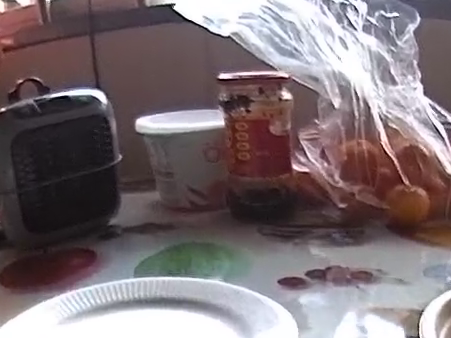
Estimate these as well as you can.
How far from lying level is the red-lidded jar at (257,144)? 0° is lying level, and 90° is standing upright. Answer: 89 degrees
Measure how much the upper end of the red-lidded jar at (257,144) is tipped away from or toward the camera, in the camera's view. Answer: 11 degrees toward
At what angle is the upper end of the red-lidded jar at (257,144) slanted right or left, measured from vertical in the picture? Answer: 4 degrees left
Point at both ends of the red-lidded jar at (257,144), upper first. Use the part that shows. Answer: (252,71) and (261,219)
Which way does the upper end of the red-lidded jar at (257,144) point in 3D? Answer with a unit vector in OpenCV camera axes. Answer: x=-0.07, y=-0.97, z=-0.22
